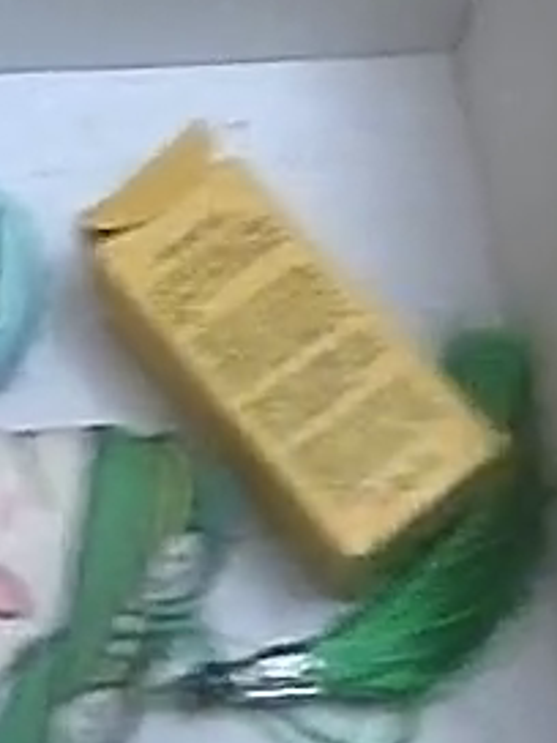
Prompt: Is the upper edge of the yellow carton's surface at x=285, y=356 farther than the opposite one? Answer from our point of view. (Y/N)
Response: Y

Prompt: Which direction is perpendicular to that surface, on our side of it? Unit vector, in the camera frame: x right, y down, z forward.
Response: x=0.00, y=-0.36, z=-0.93

